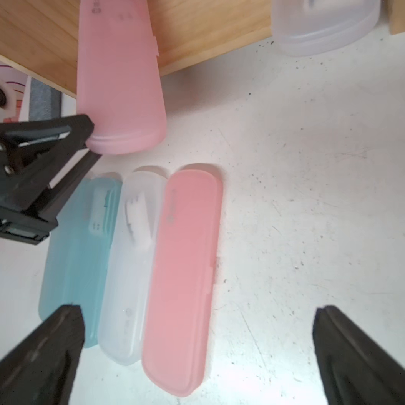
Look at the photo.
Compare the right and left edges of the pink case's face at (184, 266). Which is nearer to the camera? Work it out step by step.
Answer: Normal (right, down, forward): (-0.54, -0.14, -0.83)
Result: the right edge
